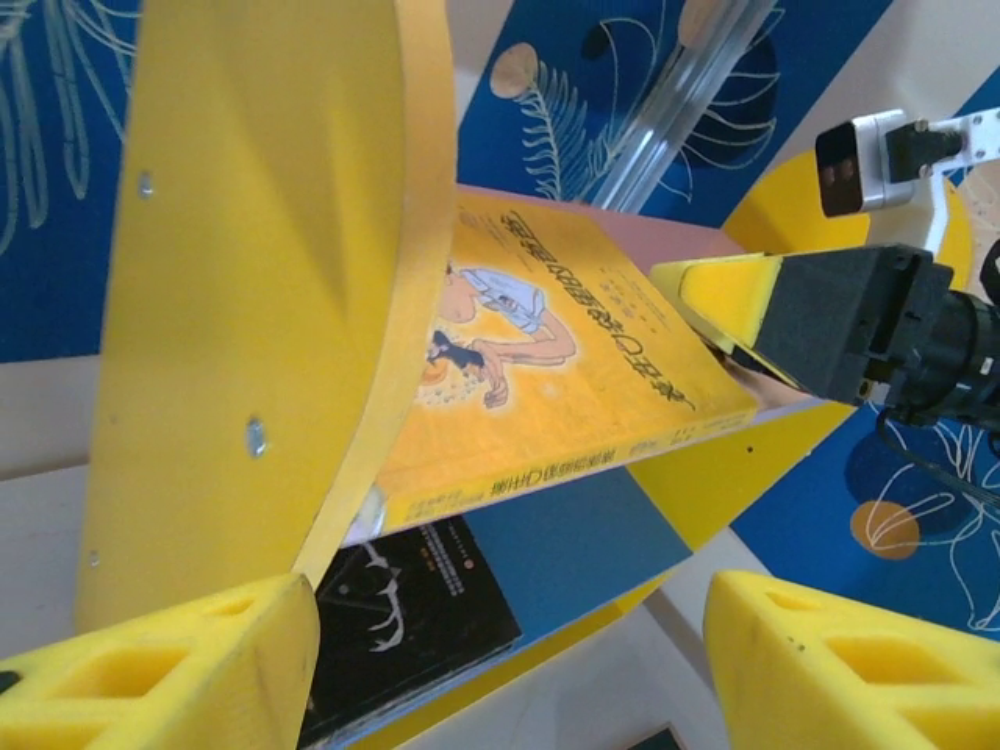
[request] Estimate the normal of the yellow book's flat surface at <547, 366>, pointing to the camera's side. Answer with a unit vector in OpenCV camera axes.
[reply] [0.47, -0.67, -0.58]
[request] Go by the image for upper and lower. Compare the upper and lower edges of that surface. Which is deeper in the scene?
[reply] the upper edge
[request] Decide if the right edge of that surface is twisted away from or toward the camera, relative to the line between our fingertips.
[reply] away from the camera
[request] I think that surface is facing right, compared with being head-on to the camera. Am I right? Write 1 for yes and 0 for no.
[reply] 1
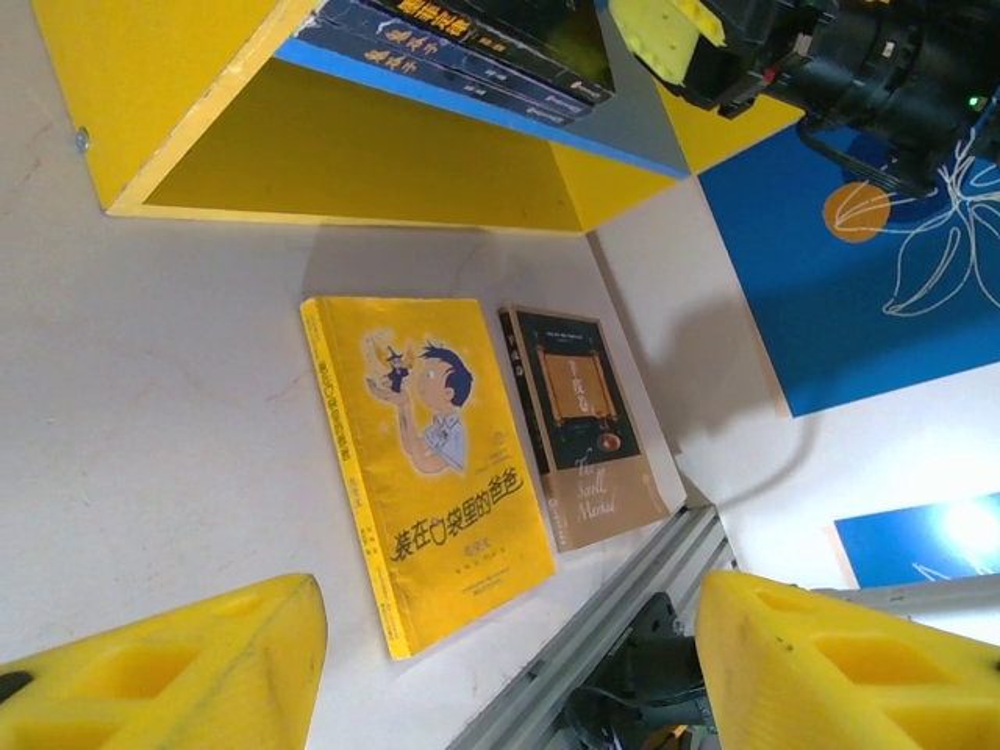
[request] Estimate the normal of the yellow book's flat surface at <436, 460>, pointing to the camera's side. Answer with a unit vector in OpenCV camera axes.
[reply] [0.71, -0.31, -0.63]
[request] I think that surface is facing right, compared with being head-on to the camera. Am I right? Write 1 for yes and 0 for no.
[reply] 1
